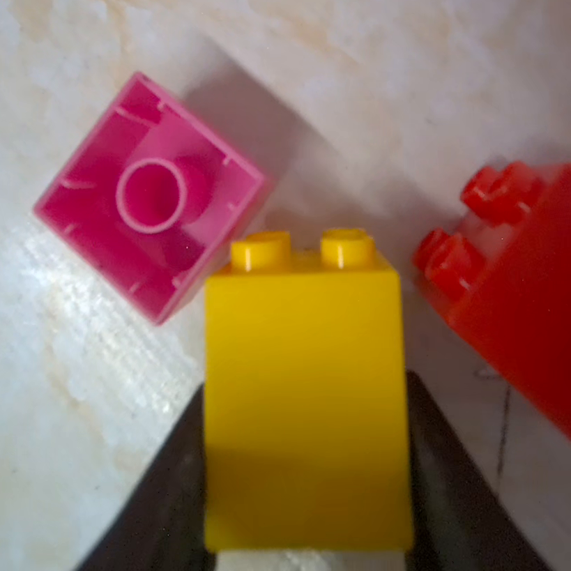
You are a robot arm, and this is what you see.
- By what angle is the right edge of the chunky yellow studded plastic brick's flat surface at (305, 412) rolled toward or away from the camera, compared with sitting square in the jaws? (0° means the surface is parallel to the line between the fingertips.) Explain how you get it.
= Normal (right, down, forward): [-0.07, 0.17, -0.98]
Line between the fingertips: [1.00, 0.02, -0.05]
Result: 1° toward
